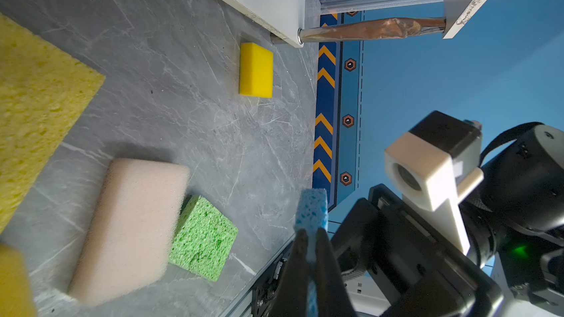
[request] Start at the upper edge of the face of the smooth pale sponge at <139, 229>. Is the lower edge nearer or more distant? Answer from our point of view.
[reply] more distant
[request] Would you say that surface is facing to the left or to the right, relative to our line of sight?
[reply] right
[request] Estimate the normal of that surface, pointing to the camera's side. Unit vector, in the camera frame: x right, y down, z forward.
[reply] (0.87, 0.11, -0.48)
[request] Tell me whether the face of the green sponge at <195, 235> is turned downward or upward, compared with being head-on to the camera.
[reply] down
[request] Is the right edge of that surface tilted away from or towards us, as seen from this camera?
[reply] away
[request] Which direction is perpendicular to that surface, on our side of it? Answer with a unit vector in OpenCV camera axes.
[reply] (0.88, 0.12, -0.45)
